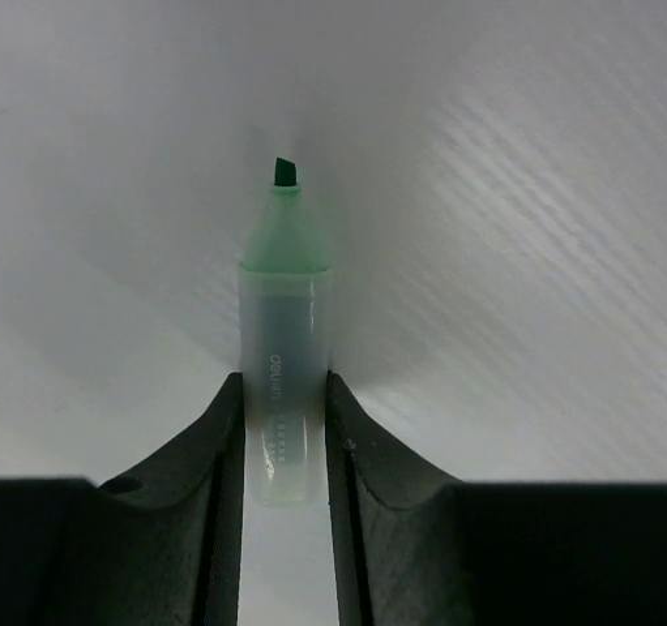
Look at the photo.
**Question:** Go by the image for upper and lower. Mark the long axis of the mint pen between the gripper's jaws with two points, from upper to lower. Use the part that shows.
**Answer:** x=288, y=159 and x=284, y=505

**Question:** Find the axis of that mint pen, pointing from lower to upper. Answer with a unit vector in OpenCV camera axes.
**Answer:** [0.05, -0.92, -0.39]

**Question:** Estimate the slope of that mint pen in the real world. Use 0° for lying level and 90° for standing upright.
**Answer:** 1 deg

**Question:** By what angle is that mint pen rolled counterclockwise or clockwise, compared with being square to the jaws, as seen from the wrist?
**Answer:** 1 deg clockwise

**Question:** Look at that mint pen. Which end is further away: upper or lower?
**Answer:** Lower

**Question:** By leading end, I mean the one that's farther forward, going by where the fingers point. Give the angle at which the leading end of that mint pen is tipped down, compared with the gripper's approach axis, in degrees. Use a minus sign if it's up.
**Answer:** -64

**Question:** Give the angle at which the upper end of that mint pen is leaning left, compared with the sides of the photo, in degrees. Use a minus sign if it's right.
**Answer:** -1

